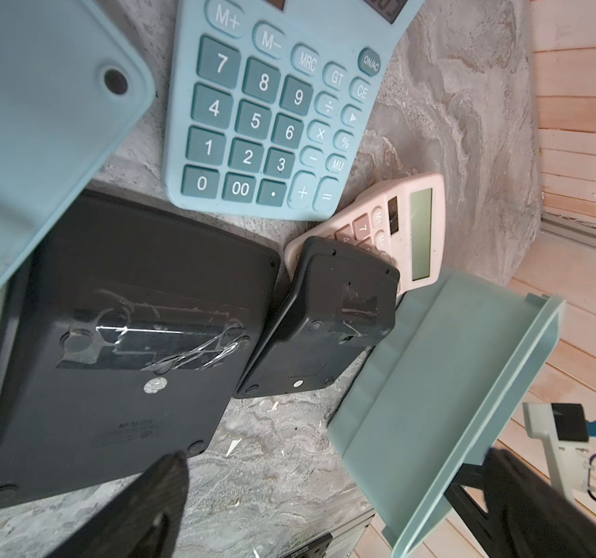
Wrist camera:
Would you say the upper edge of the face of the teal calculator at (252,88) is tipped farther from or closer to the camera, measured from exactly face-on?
closer
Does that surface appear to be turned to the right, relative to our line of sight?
yes
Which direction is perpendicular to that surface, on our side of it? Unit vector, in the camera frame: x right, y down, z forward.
[0.53, 0.54, -0.65]
